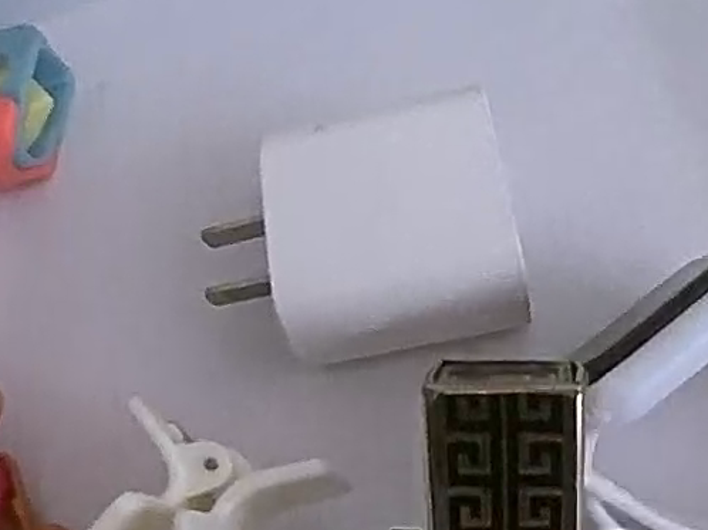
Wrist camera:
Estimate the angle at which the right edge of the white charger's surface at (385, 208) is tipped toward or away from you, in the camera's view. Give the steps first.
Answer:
Normal (right, down, forward): x=-0.20, y=-0.35, z=-0.91
Result: 11 deg toward me
